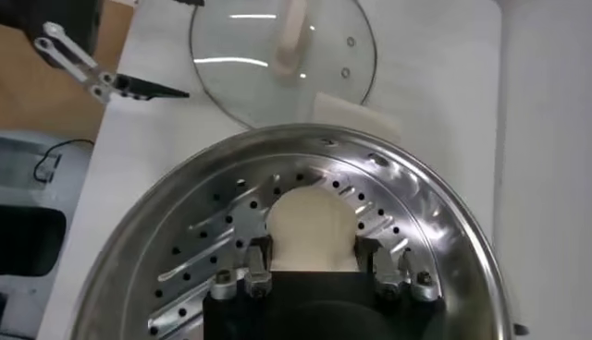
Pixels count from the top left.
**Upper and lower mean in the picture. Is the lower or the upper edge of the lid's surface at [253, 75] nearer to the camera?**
lower

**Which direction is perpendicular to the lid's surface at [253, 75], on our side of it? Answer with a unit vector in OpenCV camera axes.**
(0.16, -0.16, -0.97)

